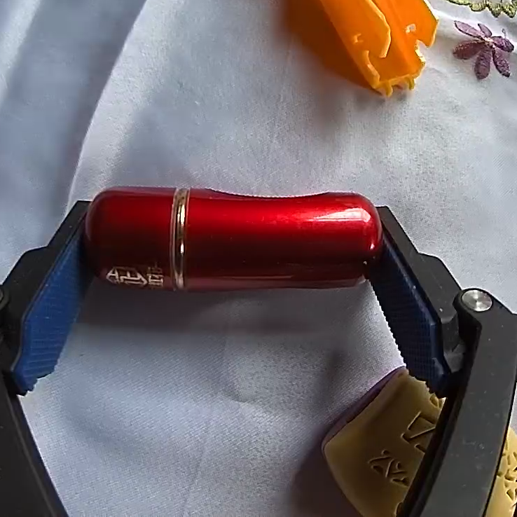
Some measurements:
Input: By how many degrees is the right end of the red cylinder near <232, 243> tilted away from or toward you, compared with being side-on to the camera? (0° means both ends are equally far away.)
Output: away by 1°
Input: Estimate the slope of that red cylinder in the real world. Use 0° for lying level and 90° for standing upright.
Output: 2°
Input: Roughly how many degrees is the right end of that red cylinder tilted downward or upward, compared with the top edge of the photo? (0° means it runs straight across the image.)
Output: down by 1°
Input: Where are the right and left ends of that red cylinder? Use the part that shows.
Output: <381, 239> and <84, 234>
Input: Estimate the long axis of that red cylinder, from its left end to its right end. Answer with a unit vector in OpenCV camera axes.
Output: [1.00, 0.00, 0.08]
